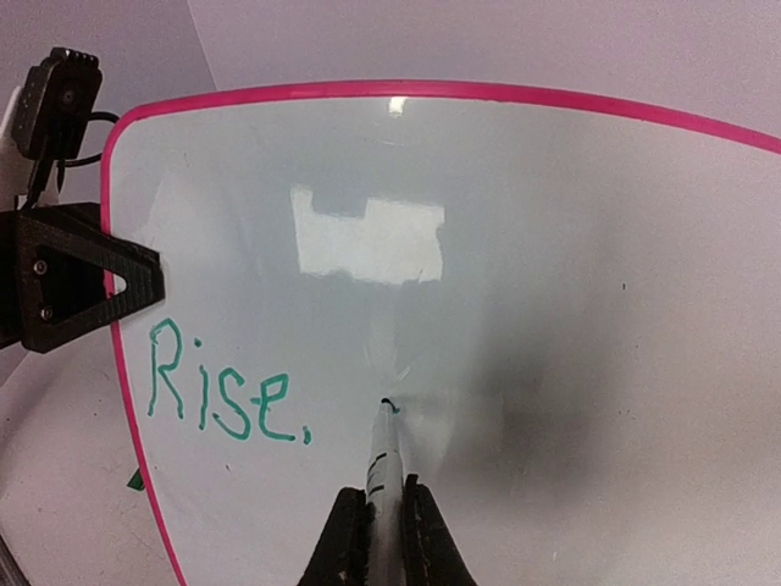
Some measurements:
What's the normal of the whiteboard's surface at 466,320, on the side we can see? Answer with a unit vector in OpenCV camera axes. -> [-0.19, 0.22, -0.96]
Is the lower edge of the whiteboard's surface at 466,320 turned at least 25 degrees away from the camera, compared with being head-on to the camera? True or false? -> False
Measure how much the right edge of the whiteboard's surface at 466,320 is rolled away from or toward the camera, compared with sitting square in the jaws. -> 12 degrees toward the camera
